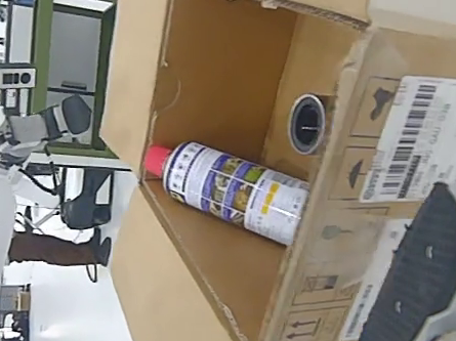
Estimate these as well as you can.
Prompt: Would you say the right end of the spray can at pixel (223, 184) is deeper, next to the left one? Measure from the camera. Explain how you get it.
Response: Ends: right (301, 217); left (146, 153)
Axis, left to right (right, down, forward): [0.85, 0.34, -0.40]
Result: no

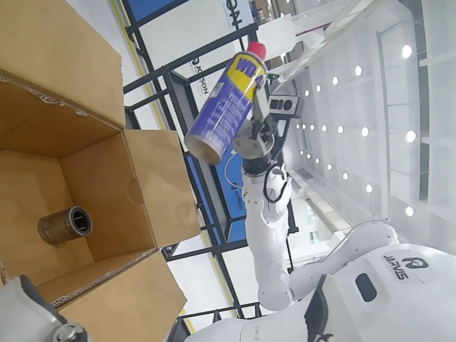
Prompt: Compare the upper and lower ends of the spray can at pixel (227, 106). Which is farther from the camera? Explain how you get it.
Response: Ends: upper (263, 45); lower (198, 158)
Axis, lower to upper (right, down, forward): [0.47, -0.81, 0.36]
Result: upper

